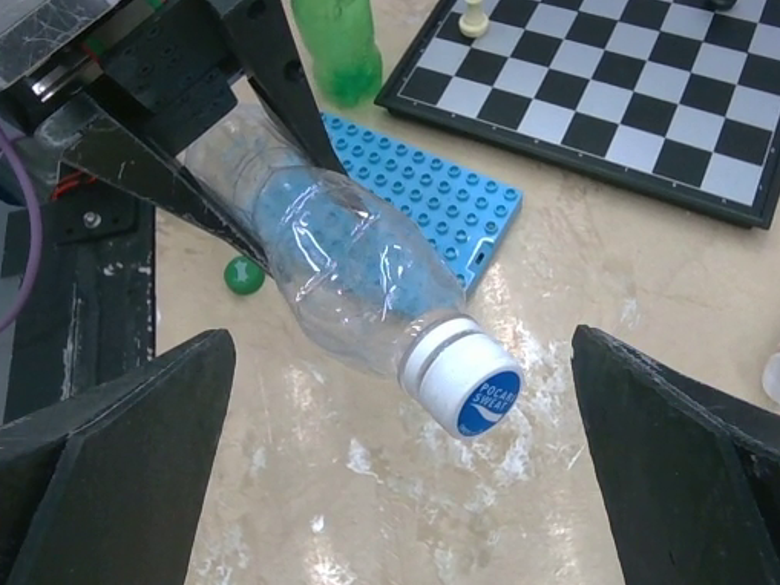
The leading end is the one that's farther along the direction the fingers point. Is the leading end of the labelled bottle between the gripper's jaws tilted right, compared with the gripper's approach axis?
Nope
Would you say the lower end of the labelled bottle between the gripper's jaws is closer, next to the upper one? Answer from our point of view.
Yep
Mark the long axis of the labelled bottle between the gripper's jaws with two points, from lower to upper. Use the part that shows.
(502, 416) and (214, 124)
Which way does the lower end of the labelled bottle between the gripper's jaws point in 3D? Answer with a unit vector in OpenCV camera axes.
(0.60, 0.60, -0.53)
